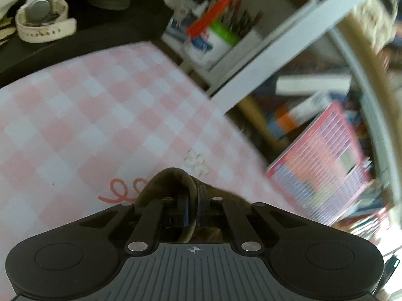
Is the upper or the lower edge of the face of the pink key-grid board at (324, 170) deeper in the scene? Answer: lower
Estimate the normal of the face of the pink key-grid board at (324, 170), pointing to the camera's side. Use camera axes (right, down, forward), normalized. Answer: [0.05, 0.35, -0.94]
